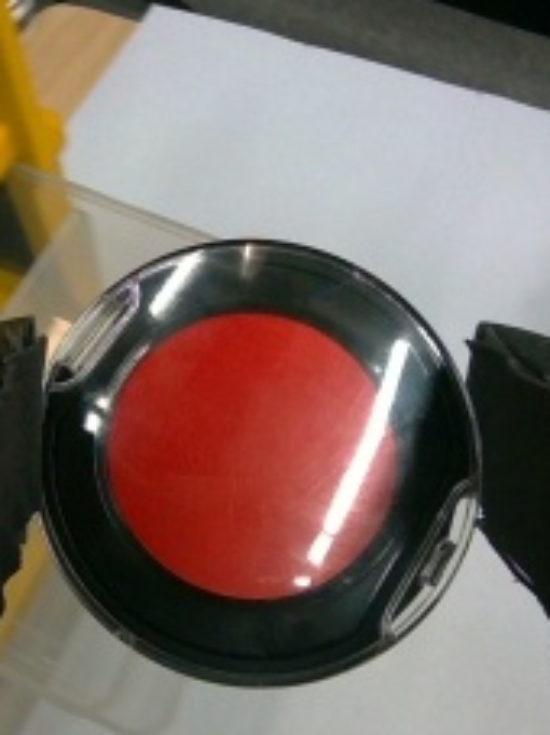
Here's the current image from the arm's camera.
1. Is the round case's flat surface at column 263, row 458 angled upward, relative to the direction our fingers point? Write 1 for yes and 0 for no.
1
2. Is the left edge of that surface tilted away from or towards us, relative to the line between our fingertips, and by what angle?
0 degrees
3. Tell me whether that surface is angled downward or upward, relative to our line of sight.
Up
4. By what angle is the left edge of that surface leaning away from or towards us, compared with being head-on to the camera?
Towards by 6 degrees
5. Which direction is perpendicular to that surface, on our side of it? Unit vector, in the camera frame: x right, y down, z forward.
(0.12, -0.29, -0.95)
